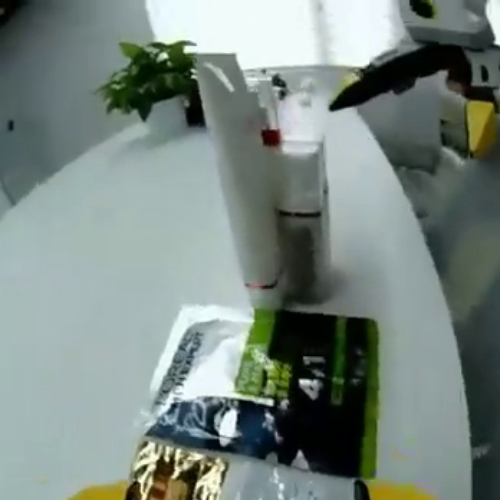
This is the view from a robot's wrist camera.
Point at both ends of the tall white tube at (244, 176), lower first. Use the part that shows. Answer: (267, 308) and (217, 50)
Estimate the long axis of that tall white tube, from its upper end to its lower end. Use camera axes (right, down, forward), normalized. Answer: [0.15, 0.82, 0.56]
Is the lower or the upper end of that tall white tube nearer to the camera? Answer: Upper.
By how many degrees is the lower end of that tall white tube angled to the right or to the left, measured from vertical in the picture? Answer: 11 degrees right.
